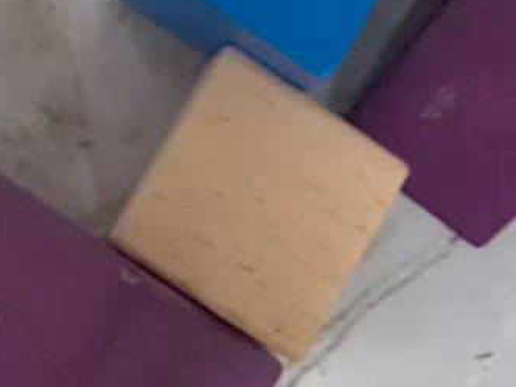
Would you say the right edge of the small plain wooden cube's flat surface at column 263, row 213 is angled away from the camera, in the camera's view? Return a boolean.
true
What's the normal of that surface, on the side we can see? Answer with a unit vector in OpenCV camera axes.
x=0.21, y=0.07, z=-0.97
